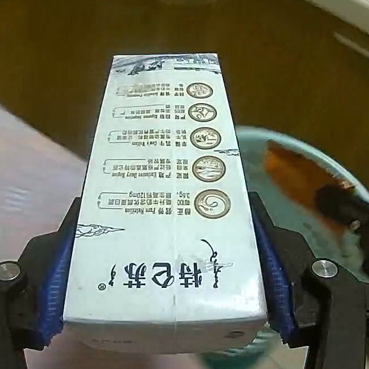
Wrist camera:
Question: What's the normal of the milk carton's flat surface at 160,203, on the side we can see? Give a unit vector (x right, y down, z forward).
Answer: [0.04, -0.61, -0.79]

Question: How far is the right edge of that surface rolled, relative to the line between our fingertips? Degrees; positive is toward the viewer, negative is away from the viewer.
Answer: 1

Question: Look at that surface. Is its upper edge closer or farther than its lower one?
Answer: farther

